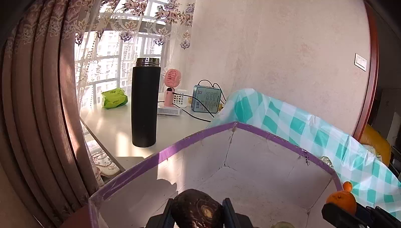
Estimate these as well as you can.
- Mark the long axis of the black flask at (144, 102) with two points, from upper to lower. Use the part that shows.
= (148, 57) and (144, 147)
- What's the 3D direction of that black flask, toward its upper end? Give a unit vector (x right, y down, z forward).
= x=0.16, y=-0.95, z=-0.27
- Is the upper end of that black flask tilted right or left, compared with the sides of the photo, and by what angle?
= right by 3°
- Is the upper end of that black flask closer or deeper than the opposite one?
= closer
